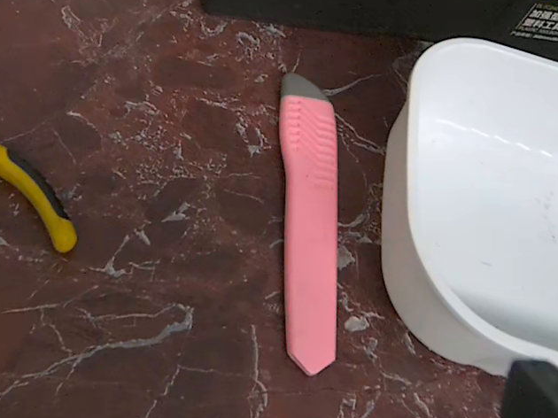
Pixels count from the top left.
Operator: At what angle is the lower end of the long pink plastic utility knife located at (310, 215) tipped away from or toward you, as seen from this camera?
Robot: 22 degrees toward
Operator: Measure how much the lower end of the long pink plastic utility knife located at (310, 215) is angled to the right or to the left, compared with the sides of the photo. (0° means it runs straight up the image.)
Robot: 0 degrees
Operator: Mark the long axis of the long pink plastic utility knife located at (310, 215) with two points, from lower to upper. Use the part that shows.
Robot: (311, 374) and (309, 73)
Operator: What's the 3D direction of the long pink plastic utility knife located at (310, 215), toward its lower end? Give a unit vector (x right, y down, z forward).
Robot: x=-0.03, y=0.93, z=-0.37
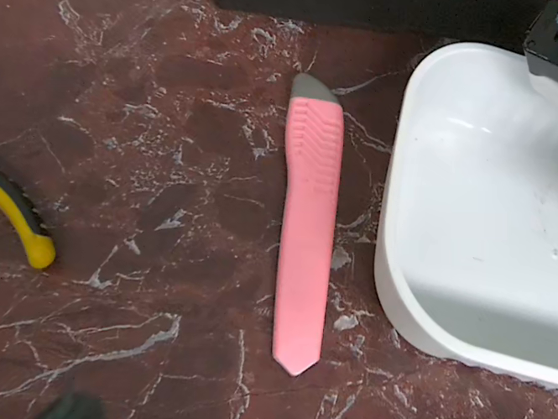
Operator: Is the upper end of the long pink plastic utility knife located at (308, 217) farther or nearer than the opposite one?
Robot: Farther
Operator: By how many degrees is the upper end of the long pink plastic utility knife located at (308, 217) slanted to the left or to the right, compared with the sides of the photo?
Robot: 4 degrees right
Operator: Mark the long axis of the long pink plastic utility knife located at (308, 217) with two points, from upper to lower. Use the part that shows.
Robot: (319, 75) and (296, 375)
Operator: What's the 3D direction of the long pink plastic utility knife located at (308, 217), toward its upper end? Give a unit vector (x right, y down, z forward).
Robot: x=0.09, y=-0.96, z=0.28
